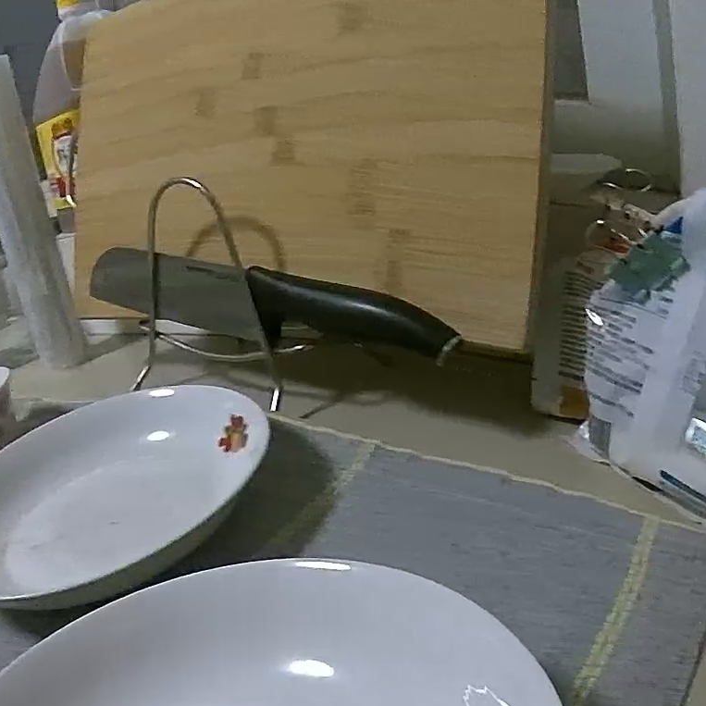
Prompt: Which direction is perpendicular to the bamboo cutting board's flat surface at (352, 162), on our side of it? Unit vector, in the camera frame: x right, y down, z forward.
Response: (-0.55, 0.05, -0.83)

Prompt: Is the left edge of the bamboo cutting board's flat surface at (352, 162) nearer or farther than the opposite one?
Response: Farther

